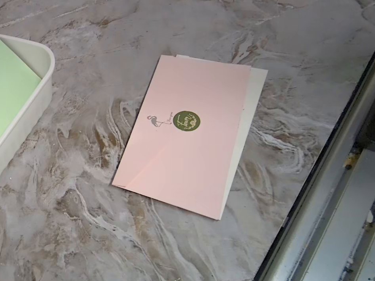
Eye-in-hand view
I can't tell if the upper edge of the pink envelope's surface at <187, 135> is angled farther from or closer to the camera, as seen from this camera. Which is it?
farther
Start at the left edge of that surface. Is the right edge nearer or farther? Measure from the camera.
farther
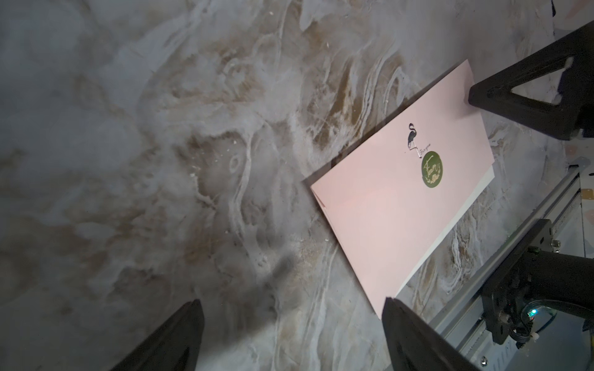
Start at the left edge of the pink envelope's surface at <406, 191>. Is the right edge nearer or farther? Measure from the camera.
farther
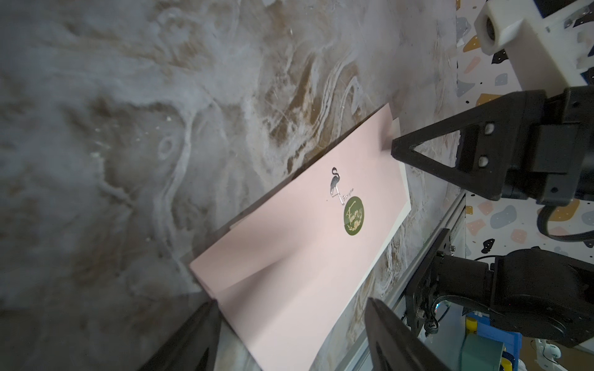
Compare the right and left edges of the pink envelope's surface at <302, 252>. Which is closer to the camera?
left
